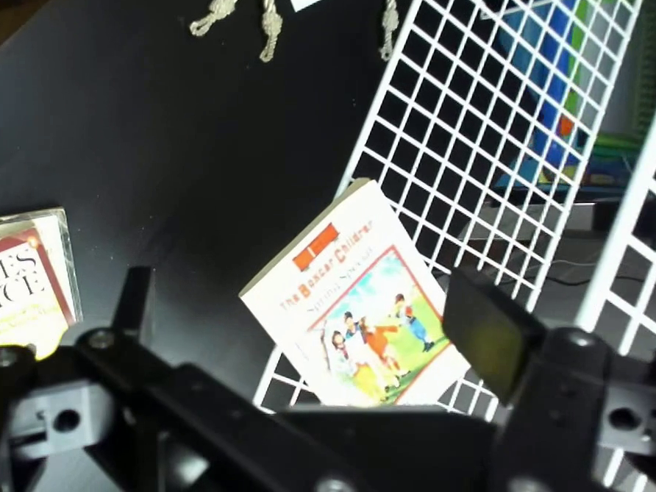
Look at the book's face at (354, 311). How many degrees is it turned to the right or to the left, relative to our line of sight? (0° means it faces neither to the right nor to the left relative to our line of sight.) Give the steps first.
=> Normal (right, down, forward): (0.55, 0.12, -0.83)
Result: 37 degrees right
